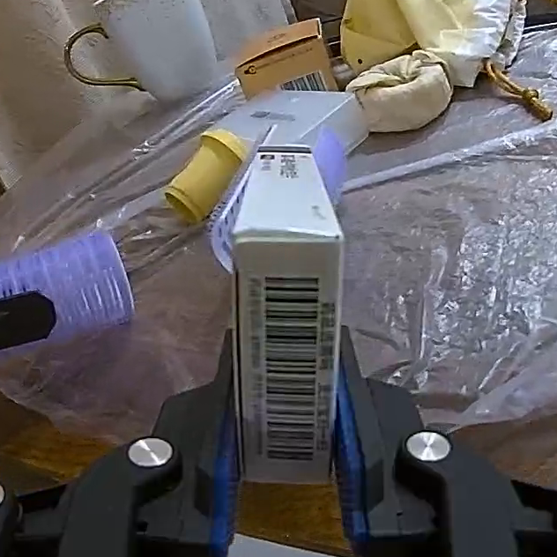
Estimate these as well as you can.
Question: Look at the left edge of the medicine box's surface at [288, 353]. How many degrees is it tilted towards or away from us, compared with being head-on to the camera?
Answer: 4° away from us

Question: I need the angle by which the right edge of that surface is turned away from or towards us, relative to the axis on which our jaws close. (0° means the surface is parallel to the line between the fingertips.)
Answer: 3° towards us

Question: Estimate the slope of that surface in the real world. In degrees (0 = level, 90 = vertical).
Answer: 72°

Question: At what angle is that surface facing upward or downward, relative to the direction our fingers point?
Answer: 1° downward

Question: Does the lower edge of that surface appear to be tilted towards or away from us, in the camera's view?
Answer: away from us

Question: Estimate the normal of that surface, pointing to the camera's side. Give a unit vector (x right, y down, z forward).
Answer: [-0.07, 0.38, -0.92]

